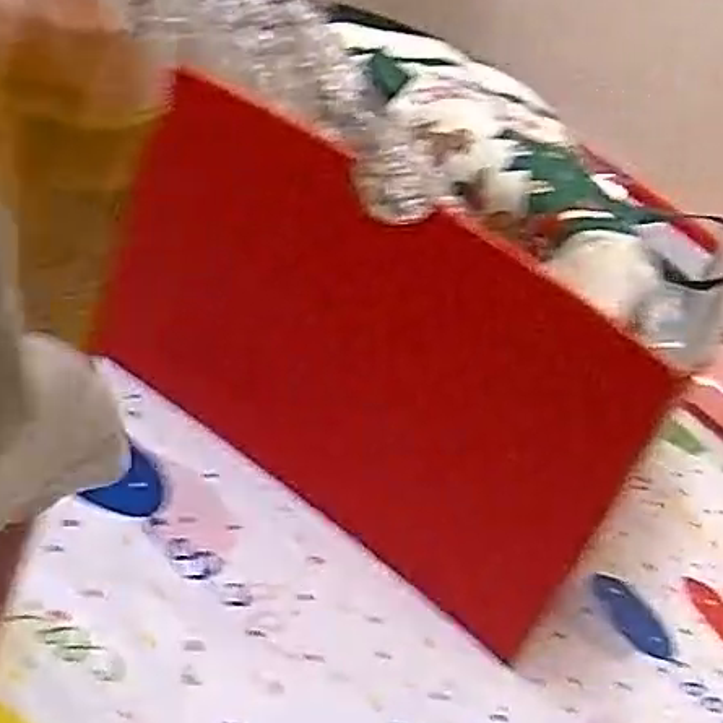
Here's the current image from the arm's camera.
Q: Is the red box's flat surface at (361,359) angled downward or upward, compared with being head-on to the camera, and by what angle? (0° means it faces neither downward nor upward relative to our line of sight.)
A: 13 degrees down
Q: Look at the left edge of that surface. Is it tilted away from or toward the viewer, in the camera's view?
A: away
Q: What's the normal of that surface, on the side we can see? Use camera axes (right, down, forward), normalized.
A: (-0.35, 0.22, -0.91)
